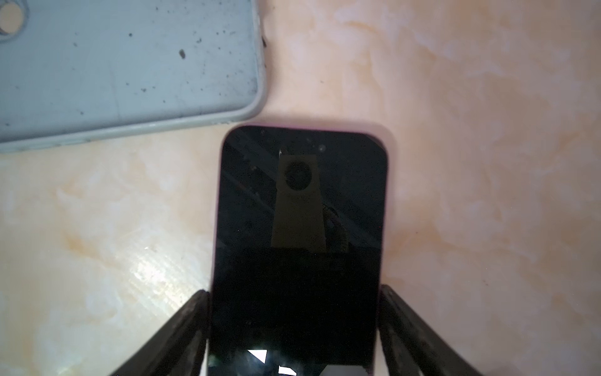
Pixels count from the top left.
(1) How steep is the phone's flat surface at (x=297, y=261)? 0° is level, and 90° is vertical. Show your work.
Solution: Normal (right, down, forward): [0.06, 0.05, -1.00]
Up: [0.04, 0.04, -1.00]
Result: 2°
